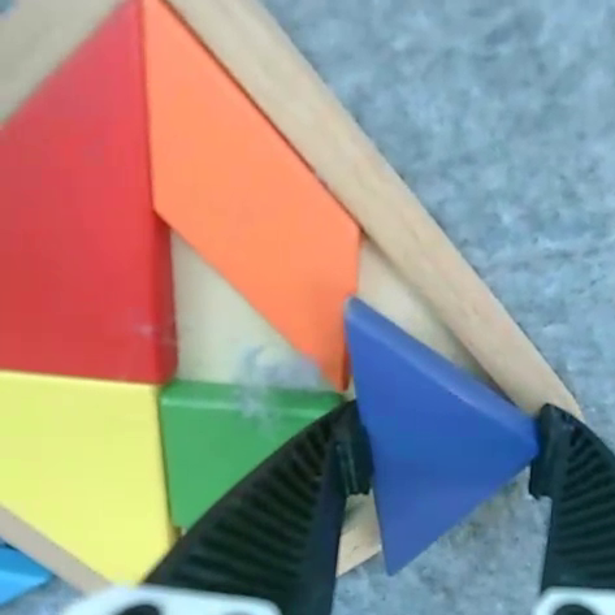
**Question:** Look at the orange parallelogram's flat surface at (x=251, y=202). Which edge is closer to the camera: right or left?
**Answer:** right

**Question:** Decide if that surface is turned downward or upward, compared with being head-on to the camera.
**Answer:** down

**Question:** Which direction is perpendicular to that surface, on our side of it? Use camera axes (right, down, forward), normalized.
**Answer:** [-0.17, 0.39, -0.90]

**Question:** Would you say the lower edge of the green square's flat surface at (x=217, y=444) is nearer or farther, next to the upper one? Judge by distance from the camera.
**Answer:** farther

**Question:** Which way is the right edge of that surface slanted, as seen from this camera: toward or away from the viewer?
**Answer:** toward

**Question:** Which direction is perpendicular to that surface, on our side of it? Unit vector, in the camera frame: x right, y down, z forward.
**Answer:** [-0.19, 0.40, -0.90]

